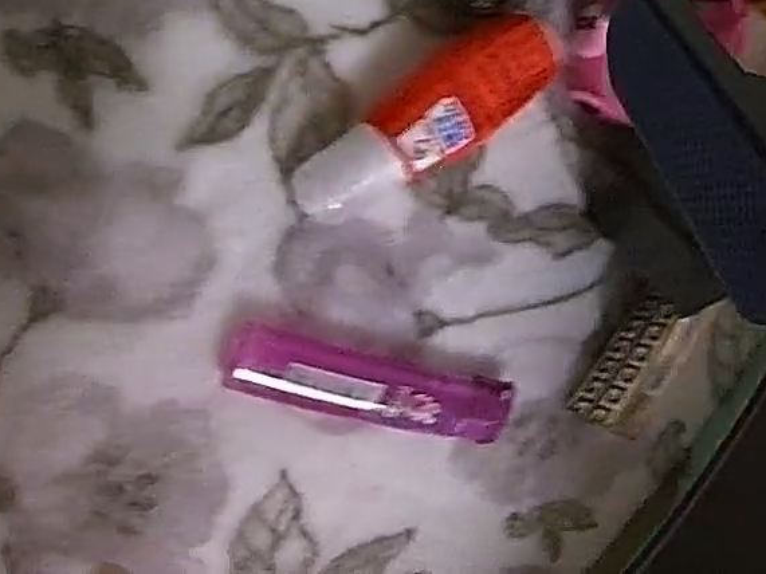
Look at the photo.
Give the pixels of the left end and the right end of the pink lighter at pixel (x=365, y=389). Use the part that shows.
(x=225, y=351) and (x=508, y=416)

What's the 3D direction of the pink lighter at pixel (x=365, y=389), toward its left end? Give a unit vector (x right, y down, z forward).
[-0.86, -0.29, -0.42]

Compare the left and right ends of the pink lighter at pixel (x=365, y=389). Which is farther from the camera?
right

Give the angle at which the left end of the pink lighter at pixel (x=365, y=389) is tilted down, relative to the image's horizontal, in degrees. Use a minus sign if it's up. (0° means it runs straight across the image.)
-13

